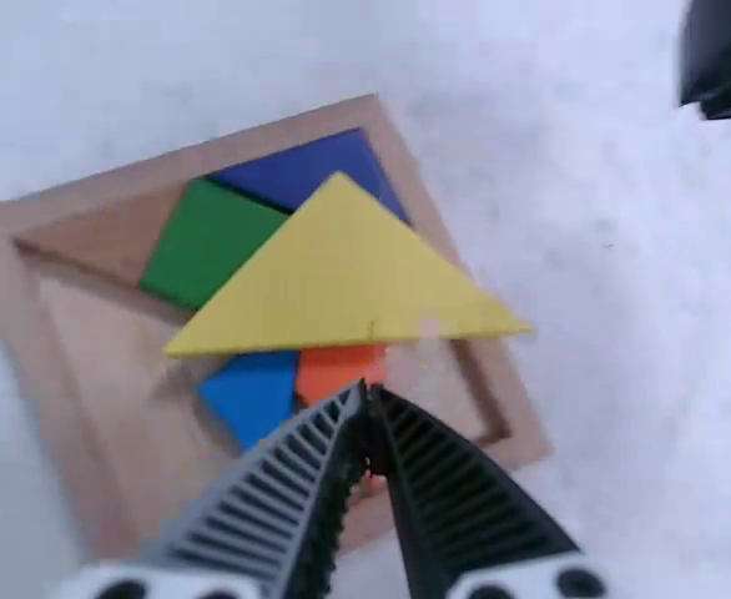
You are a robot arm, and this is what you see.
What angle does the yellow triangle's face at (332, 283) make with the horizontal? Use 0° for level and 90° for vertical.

4°

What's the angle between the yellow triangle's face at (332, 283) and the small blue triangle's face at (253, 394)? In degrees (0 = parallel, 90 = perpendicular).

4°

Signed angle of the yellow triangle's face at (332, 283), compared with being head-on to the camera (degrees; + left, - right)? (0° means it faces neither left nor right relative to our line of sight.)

-5

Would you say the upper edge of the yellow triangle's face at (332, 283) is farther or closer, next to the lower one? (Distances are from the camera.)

Farther

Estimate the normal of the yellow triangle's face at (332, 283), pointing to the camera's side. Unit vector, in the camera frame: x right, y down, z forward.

x=0.14, y=-0.17, z=-0.97

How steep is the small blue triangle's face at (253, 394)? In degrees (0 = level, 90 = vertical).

2°

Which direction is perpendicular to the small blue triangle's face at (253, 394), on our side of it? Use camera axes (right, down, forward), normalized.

x=0.10, y=-0.13, z=-0.99

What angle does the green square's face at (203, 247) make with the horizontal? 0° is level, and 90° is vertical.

3°

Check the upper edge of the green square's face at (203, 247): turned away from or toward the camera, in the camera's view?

Away

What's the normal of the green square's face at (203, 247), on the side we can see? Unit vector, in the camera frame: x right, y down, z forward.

x=0.08, y=-0.14, z=-0.99

